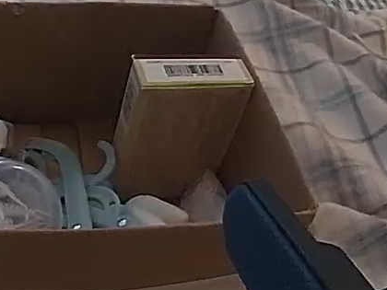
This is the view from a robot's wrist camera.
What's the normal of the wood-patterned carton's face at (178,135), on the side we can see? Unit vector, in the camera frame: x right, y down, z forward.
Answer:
[0.31, 0.69, -0.66]
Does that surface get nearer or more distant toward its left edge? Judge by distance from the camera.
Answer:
Nearer
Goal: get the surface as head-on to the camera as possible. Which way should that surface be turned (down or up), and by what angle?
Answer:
Turn it up by 45 deg
